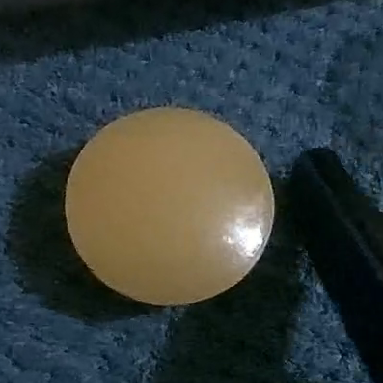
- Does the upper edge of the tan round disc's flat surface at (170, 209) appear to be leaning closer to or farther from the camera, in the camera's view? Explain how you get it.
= Normal (right, down, forward): (0.22, -0.28, -0.93)
Result: Farther.
